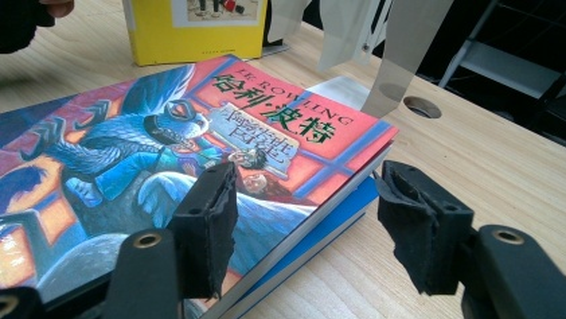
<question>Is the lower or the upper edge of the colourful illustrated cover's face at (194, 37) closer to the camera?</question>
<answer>upper</answer>
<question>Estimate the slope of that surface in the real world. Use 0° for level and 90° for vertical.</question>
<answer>88 deg</answer>
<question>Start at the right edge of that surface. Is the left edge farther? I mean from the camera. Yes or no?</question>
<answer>no</answer>
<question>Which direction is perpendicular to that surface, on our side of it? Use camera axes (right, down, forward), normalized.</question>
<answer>x=0.48, y=0.65, z=-0.58</answer>
